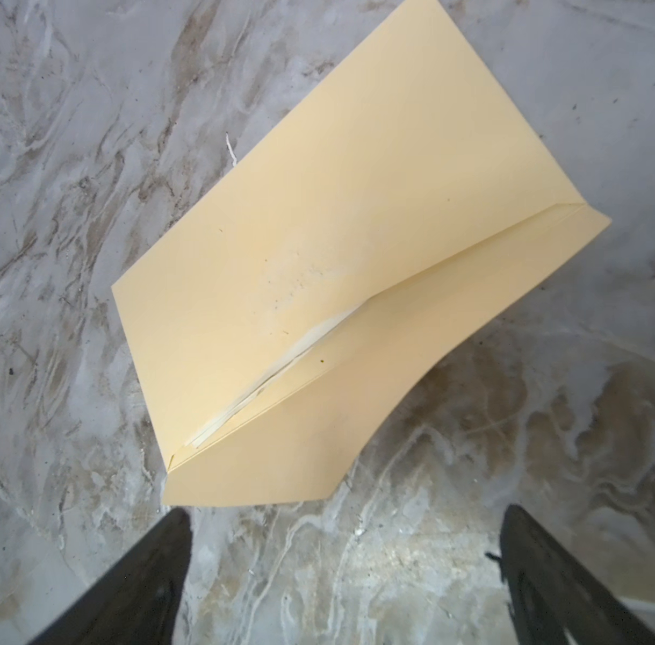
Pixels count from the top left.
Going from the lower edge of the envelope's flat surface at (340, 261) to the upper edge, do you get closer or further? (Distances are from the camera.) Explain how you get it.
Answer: Normal (right, down, forward): [-0.46, -0.08, -0.88]
Result: Further.
